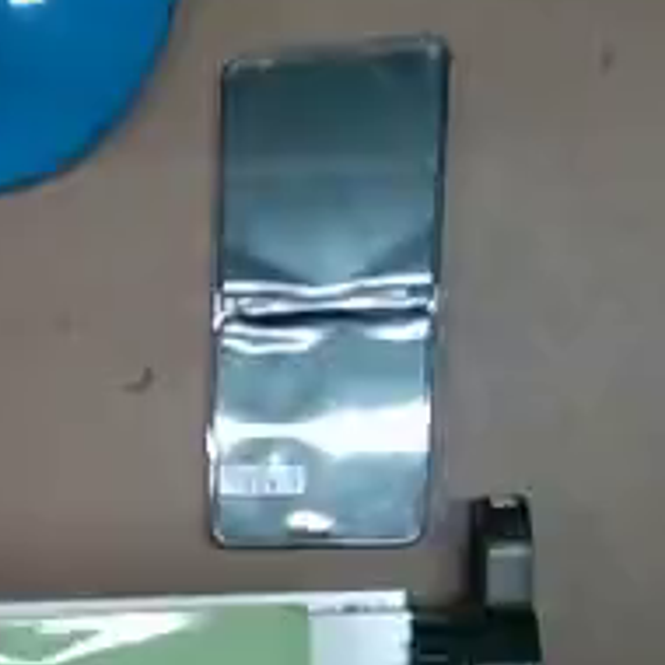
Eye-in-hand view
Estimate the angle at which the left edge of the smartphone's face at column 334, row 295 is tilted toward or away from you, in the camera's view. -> Toward by 2 degrees
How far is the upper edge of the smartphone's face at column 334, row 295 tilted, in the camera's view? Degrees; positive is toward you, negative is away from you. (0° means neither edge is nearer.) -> -7
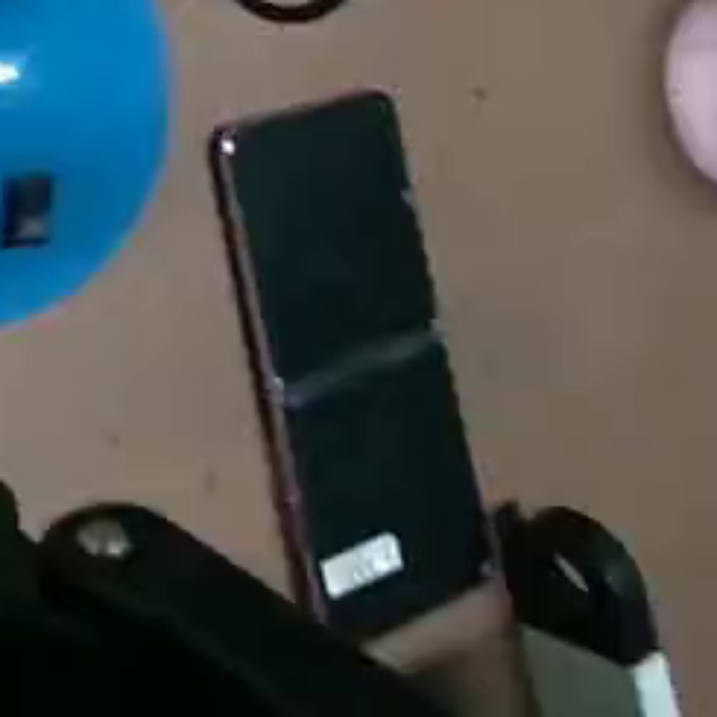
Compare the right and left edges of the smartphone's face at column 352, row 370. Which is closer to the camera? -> Left
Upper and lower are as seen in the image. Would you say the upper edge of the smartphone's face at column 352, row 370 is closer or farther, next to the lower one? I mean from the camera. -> Closer
